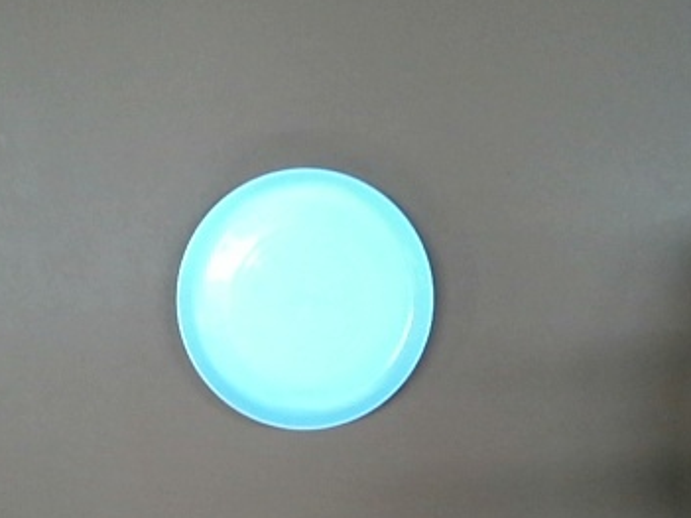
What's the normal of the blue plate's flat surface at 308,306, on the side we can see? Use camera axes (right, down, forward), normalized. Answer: x=0.01, y=-0.01, z=-1.00
